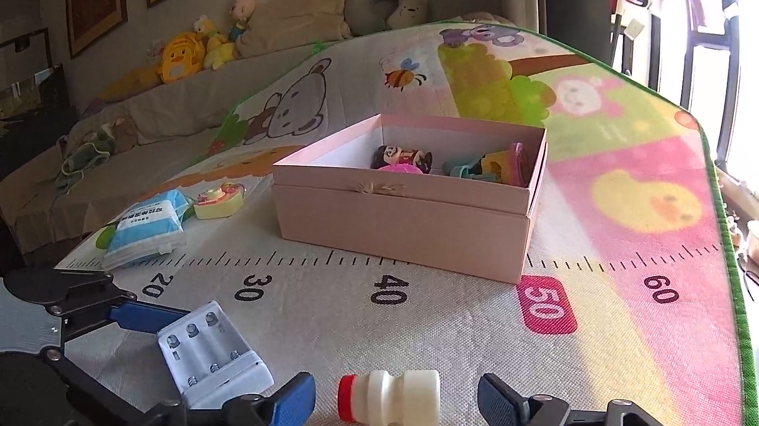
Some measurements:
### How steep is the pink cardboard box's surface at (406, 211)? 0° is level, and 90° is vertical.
88 deg

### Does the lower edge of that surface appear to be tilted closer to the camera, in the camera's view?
no

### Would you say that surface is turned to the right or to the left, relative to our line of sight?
left

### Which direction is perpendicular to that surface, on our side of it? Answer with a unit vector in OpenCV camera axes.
[-0.45, 0.38, -0.81]

